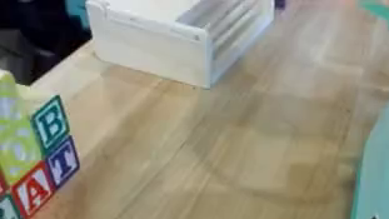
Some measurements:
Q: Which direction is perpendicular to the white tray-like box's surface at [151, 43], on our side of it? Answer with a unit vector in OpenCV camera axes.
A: (-0.44, 0.51, -0.74)
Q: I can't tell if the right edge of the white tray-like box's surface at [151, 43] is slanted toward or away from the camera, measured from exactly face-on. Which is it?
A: Toward.
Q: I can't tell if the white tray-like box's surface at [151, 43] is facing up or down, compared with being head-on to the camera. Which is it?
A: Down.
